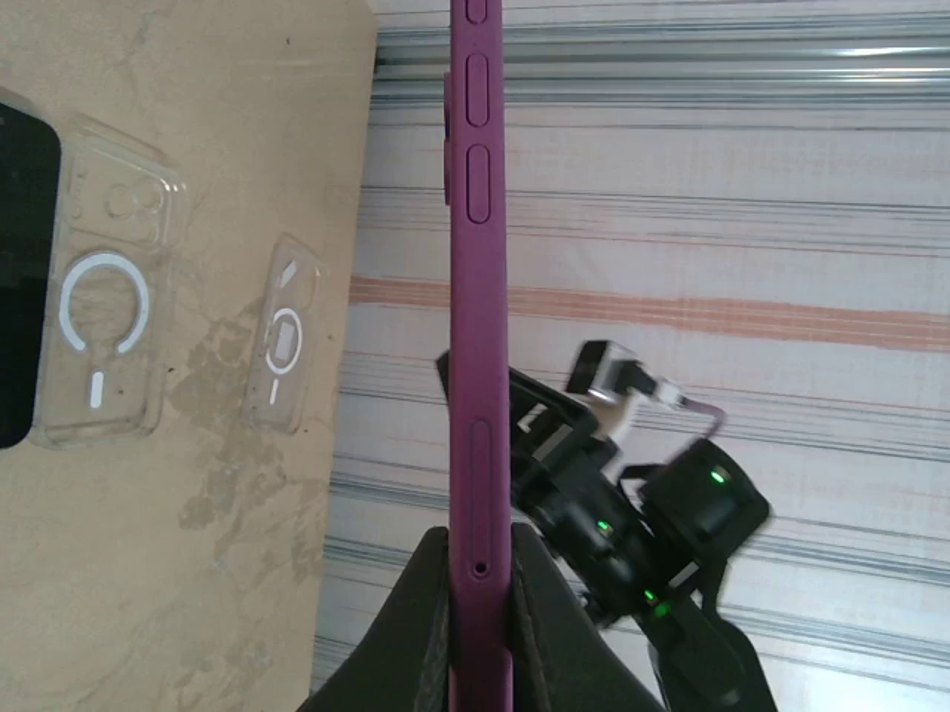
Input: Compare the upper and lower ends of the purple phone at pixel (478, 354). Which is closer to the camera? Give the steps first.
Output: Ends: lower (484, 711); upper (472, 0)
Axis, upper to lower (right, down, forward): x=0.02, y=0.99, z=-0.13
Result: the lower end
